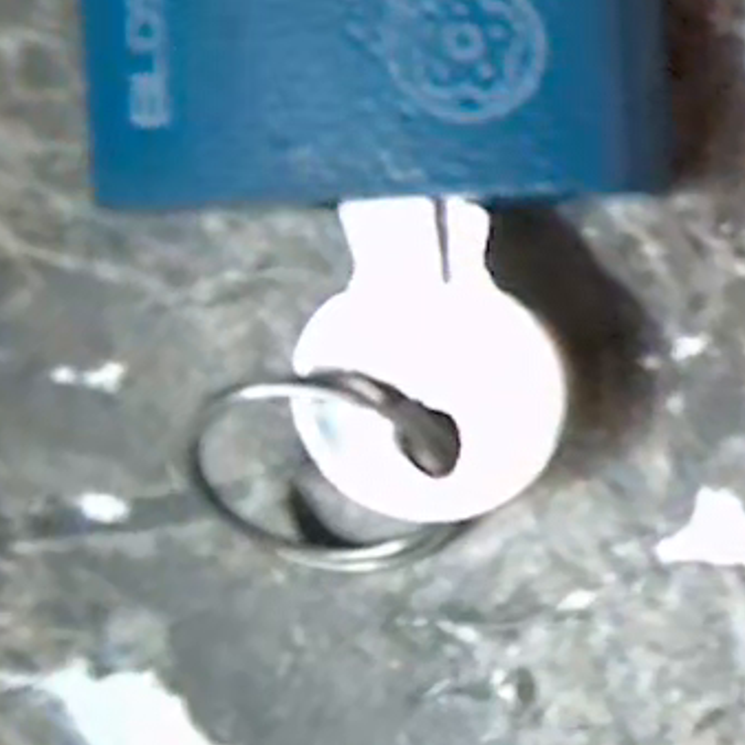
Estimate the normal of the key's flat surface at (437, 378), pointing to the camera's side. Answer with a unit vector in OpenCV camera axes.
(-0.52, 0.08, -0.85)
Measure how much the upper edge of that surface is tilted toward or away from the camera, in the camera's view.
5 deg toward.
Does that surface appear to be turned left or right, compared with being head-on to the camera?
Left.
